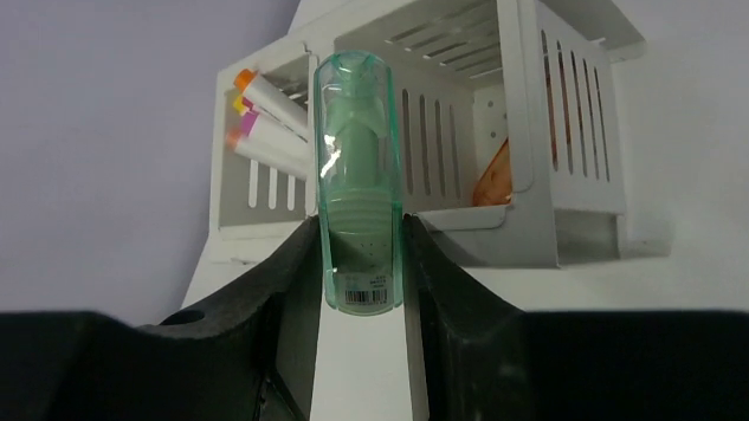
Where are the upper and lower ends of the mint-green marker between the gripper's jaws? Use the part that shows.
column 346, row 51 and column 374, row 314

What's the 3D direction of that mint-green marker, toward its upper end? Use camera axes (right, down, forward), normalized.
(-0.10, -0.97, -0.21)

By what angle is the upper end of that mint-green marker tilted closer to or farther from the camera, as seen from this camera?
9 deg closer to the camera

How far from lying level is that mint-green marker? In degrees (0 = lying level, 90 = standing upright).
17 deg

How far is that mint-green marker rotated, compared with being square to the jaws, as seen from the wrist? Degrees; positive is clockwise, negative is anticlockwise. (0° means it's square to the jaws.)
-7

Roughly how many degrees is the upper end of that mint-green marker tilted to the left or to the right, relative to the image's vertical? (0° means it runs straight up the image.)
6 deg to the left

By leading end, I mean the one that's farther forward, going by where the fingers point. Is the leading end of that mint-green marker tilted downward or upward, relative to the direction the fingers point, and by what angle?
47 deg upward

